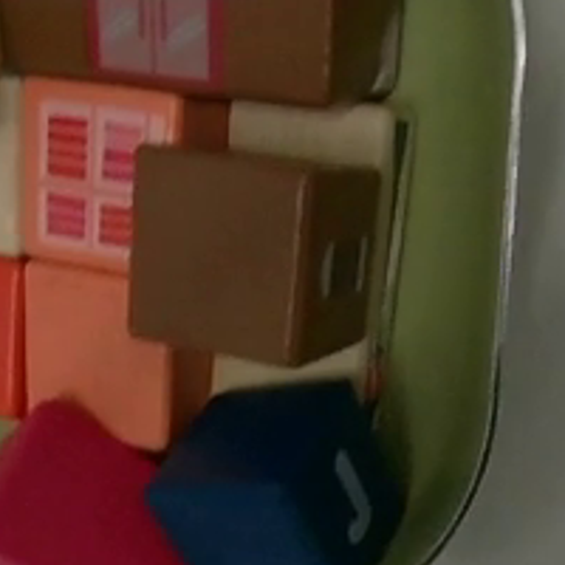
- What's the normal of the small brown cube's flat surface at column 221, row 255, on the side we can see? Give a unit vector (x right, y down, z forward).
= x=-0.42, y=0.07, z=-0.91
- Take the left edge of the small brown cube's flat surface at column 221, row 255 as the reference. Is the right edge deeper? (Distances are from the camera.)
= no
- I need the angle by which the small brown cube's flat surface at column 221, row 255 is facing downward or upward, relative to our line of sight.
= 3 deg down
